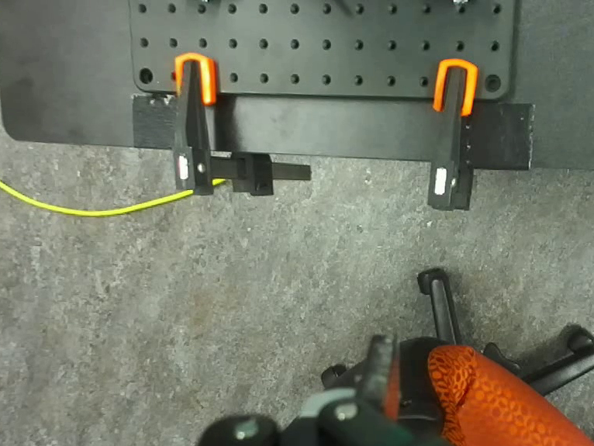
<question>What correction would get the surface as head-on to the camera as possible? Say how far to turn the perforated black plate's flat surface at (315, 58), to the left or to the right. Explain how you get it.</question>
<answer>Normal (right, down, forward): [-0.39, 0.13, -0.91]
Result: Turn it right by 21°.</answer>
